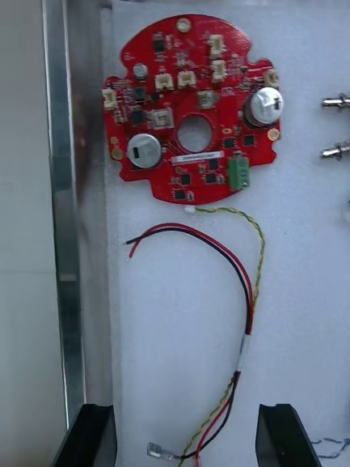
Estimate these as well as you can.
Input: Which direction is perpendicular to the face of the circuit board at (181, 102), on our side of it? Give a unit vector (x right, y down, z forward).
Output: x=0.03, y=0.24, z=-0.97
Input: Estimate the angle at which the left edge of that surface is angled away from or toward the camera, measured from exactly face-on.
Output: 3 degrees toward
